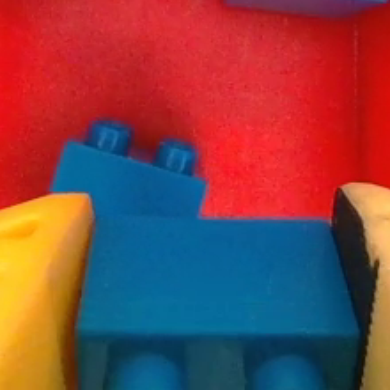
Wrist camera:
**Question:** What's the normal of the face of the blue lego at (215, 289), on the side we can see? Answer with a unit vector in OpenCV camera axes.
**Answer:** (0.05, -0.81, -0.58)

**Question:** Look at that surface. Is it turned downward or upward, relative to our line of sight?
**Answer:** Up.

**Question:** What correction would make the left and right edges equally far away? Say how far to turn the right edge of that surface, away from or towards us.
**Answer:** Turn it 6 degrees towards us.

